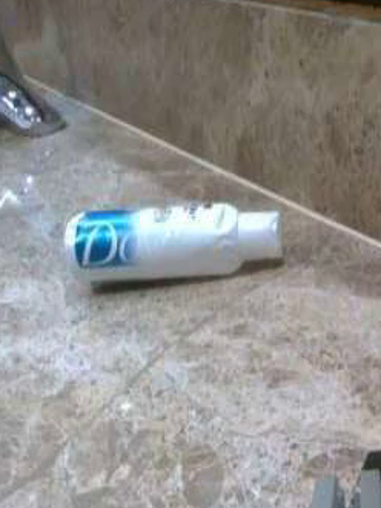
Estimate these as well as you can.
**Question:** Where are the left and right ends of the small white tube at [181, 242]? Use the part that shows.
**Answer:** [64, 250] and [280, 235]

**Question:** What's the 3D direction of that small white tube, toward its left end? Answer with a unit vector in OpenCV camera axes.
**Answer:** (-0.97, 0.07, 0.24)

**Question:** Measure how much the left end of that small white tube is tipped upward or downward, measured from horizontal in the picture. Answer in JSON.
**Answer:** {"direction": "down", "degrees": 4}

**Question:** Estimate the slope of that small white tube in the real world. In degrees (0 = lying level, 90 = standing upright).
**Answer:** 50 deg

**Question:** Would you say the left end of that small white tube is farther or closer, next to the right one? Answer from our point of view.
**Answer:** farther

